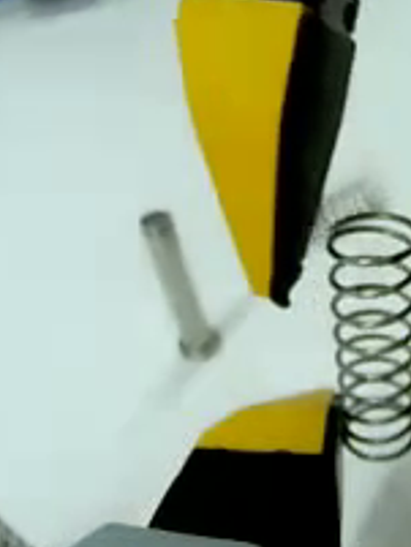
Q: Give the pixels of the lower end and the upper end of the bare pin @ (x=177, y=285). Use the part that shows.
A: (x=205, y=358) and (x=152, y=210)
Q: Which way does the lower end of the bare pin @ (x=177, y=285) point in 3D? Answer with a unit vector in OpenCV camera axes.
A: (0.24, 0.78, 0.57)
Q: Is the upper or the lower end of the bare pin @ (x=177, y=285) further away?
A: Lower.
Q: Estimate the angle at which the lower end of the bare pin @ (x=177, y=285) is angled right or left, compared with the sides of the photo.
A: 20 degrees right.
